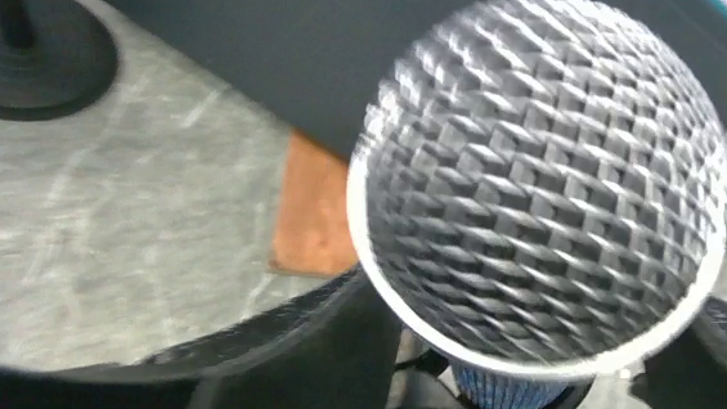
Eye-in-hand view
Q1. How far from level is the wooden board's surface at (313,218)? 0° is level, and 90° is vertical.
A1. 0 degrees

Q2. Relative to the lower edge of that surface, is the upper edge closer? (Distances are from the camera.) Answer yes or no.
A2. No

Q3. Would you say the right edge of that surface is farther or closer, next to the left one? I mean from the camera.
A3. Farther

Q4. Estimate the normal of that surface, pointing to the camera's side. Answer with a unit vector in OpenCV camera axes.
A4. x=0.25, y=-0.34, z=-0.90

